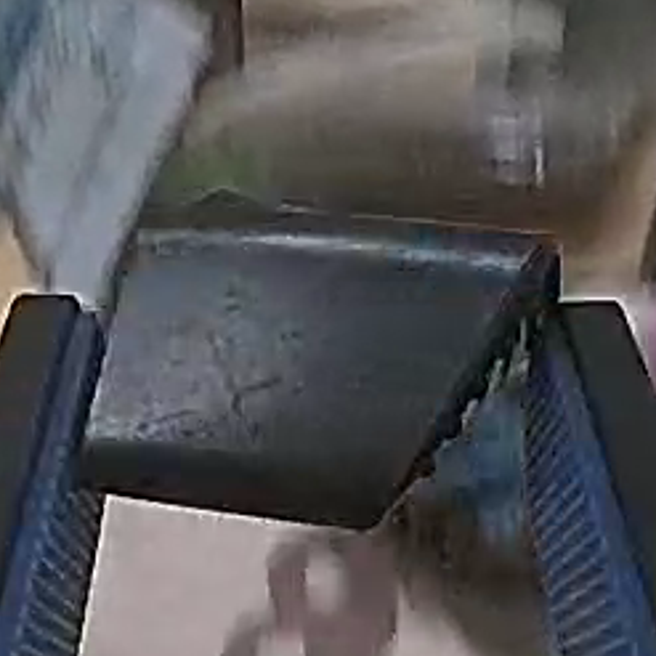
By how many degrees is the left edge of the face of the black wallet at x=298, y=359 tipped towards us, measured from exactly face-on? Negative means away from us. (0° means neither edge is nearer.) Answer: -4
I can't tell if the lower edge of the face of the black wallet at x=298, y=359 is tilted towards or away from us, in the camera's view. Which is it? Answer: Towards
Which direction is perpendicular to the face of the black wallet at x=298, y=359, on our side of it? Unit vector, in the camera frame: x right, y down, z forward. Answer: [-0.05, -0.48, -0.88]
